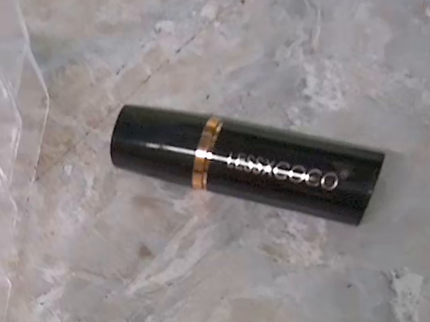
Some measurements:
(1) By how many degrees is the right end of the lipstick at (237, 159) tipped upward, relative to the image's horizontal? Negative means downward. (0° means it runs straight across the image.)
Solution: -13
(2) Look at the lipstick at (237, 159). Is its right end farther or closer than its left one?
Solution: Closer
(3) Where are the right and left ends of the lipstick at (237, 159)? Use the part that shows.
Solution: (373, 192) and (113, 130)
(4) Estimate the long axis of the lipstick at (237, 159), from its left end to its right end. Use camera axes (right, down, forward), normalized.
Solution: [0.95, 0.26, -0.20]
